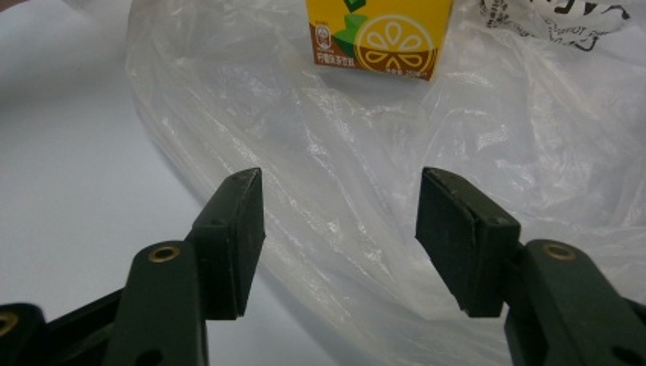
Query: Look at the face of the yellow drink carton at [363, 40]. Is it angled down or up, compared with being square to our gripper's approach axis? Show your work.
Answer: Normal (right, down, forward): (-0.36, 0.73, -0.59)
Fingers: (-0.01, -0.29, 0.96)
Result: down
